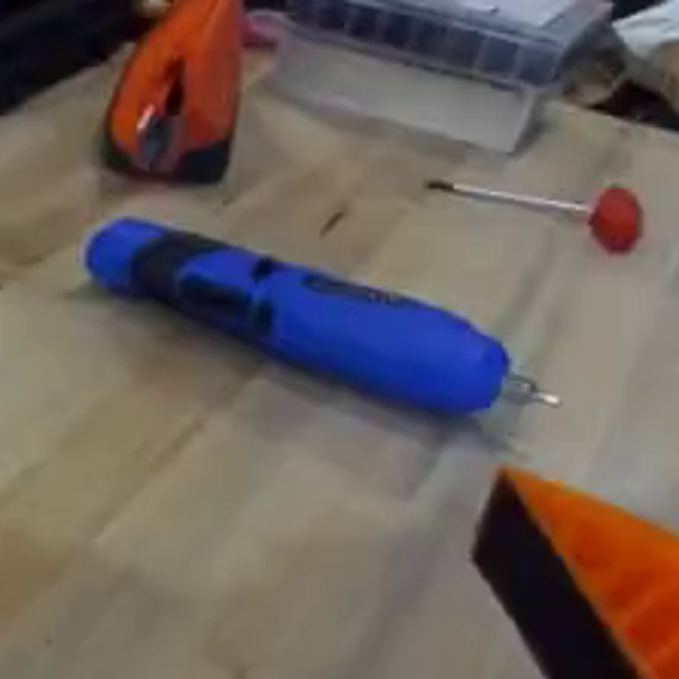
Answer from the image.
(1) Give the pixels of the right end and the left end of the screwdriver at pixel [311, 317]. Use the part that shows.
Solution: [557, 406] and [89, 238]
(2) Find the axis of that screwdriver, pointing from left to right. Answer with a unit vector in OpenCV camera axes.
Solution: (0.91, 0.36, -0.20)
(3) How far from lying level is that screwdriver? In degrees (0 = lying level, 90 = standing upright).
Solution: 1°
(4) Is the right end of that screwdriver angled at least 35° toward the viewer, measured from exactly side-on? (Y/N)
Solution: N
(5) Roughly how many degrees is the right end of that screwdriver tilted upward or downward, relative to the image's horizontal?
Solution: 20° down
